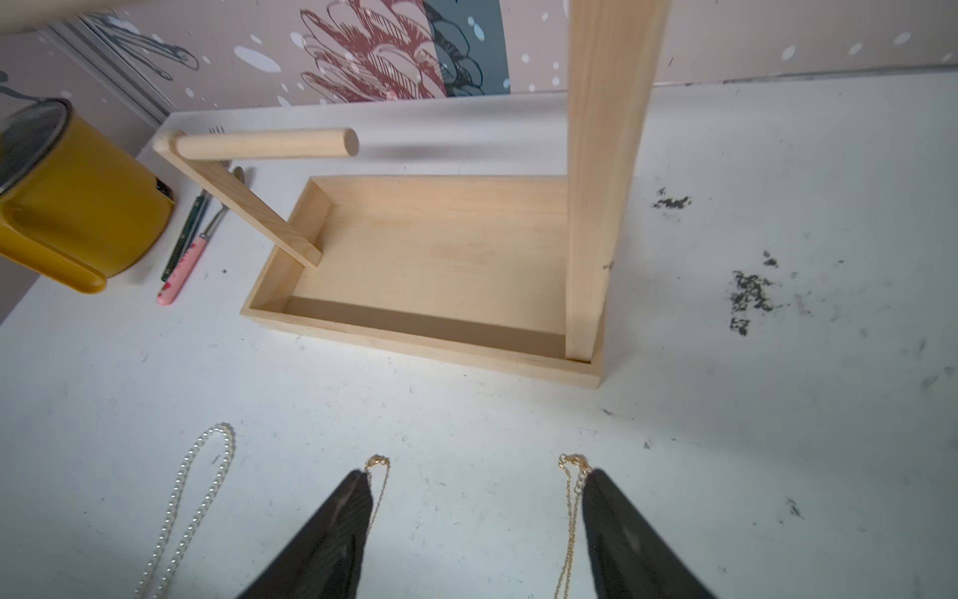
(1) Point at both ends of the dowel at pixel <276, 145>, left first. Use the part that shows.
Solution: <175, 149> and <358, 142>
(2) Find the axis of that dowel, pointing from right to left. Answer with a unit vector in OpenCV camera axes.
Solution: (-0.96, -0.09, 0.27)
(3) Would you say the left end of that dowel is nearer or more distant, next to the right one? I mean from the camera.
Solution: more distant
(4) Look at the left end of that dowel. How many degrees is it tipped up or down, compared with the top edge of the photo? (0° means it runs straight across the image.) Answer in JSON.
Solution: {"direction": "down", "degrees": 2}
